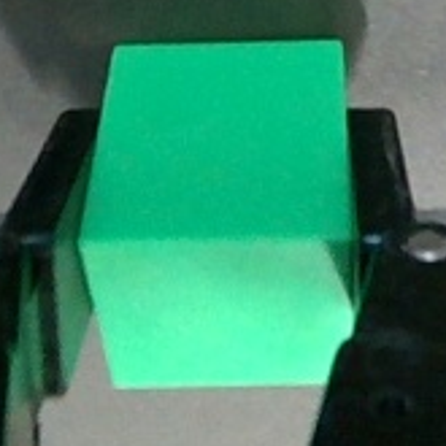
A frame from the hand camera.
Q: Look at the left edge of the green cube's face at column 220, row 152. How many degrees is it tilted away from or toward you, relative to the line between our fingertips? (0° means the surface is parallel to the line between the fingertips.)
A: toward me by 1 deg
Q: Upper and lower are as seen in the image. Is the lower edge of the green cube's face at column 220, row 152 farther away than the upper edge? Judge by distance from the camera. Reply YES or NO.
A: NO
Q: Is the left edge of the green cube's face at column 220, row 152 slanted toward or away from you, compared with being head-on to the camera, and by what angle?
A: away from me by 4 deg
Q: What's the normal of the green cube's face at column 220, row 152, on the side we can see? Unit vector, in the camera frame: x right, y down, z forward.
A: x=-0.05, y=-0.57, z=-0.82
